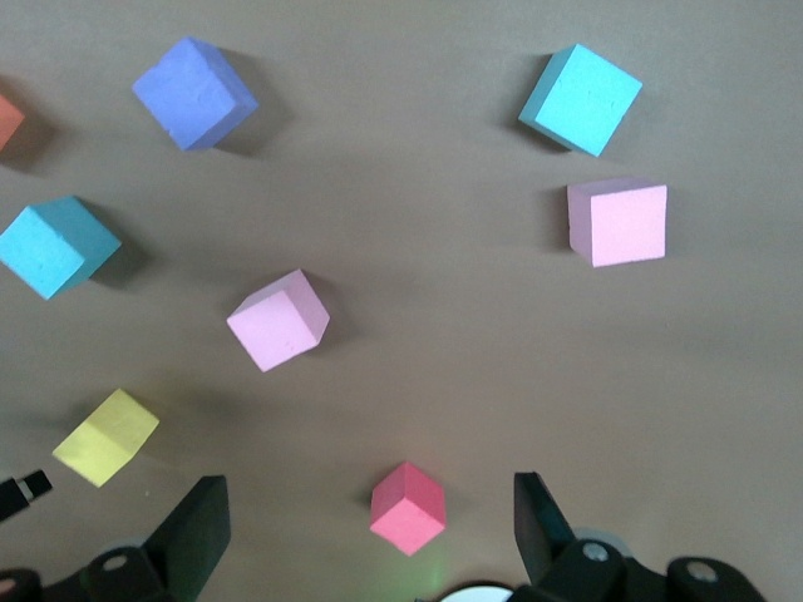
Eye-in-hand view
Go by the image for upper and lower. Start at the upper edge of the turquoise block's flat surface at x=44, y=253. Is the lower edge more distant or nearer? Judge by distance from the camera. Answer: More distant
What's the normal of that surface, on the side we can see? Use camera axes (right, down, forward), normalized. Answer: x=-0.04, y=0.34, z=-0.94
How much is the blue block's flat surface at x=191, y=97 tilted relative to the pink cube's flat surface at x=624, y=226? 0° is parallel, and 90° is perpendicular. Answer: 1 degree
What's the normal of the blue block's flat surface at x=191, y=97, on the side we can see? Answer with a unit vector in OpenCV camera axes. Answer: x=-0.03, y=0.34, z=-0.94
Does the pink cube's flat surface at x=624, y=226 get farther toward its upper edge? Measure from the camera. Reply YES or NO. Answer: NO
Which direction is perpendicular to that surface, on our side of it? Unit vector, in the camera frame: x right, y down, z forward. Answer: x=-0.05, y=0.35, z=-0.94
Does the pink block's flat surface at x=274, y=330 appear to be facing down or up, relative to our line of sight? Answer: Down
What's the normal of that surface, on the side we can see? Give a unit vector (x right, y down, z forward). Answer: x=-0.03, y=0.35, z=-0.94
